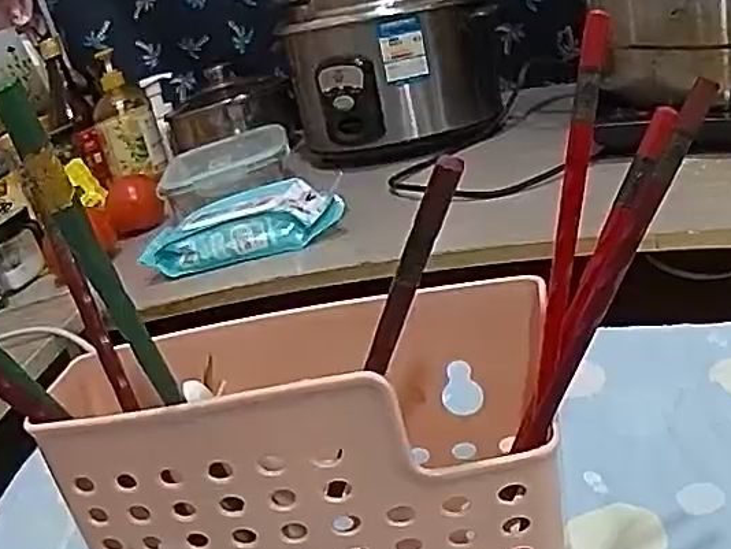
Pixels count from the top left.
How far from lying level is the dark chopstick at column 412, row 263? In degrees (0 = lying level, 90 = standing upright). 61 deg
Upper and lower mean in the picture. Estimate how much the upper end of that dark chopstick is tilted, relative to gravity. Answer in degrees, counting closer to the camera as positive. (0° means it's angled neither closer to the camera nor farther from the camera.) 14
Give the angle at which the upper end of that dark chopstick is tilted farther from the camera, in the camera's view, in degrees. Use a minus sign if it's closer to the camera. -32
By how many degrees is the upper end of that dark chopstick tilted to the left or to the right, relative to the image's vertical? right by 20 deg
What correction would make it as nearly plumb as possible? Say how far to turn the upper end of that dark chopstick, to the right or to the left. turn it left by 27 deg
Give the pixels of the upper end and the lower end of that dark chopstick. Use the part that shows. column 453, row 155 and column 374, row 372
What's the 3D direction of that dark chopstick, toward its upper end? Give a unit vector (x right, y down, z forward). [0.24, -0.80, -0.54]
